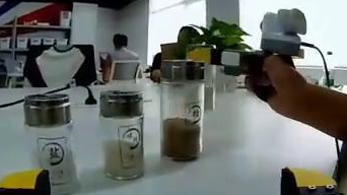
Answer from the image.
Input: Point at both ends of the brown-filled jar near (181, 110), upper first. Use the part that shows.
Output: (181, 60) and (182, 160)
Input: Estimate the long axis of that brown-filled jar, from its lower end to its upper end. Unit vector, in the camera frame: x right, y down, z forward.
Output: (-0.02, -0.99, -0.15)
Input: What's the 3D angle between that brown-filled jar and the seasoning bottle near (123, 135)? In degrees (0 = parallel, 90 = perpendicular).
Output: 5 degrees
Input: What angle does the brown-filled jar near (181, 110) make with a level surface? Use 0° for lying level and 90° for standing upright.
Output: 88 degrees
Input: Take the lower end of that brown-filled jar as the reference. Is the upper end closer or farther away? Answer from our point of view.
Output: Closer
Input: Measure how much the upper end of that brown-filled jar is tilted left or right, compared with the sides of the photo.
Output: Left by 1 degree
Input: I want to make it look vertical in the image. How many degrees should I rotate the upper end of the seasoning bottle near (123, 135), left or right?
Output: 0 degrees
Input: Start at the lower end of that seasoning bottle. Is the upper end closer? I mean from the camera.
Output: Yes
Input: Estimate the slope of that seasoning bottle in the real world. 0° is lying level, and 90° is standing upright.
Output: 87 degrees
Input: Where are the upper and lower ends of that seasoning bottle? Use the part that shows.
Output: (123, 90) and (123, 179)
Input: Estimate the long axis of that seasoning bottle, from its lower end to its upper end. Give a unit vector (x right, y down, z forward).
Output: (0.04, -1.00, -0.08)
